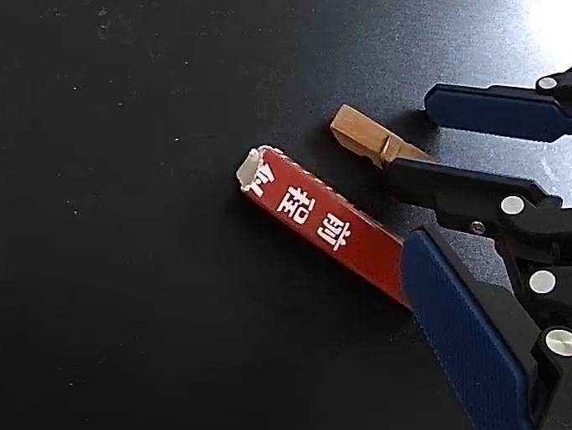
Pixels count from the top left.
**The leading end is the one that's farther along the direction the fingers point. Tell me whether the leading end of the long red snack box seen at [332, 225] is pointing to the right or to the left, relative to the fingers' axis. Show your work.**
Ends: left [244, 159]; right [421, 290]
Axis, right to left (right, down, forward): (-0.79, -0.59, -0.14)
Fingers: (-0.17, -0.48, 0.86)
Result: to the left

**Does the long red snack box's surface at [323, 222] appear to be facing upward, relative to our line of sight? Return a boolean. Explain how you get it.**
Normal (right, down, forward): (0.31, -0.21, -0.93)
Result: true

